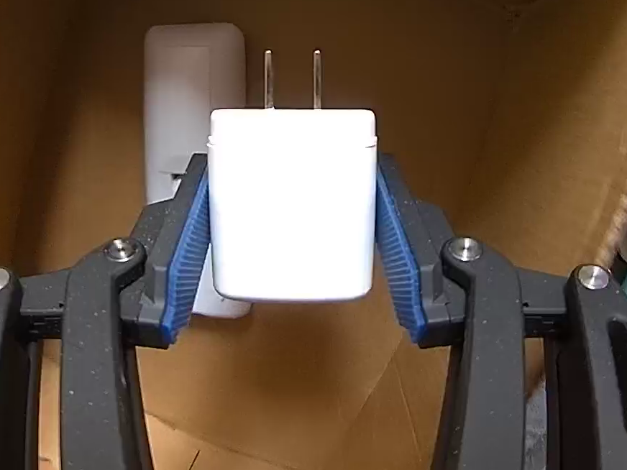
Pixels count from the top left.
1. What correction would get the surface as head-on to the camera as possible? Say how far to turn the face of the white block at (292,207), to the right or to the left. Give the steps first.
Normal (right, down, forward): [0.00, 0.29, -0.96]
Result: turn it 3° to the right
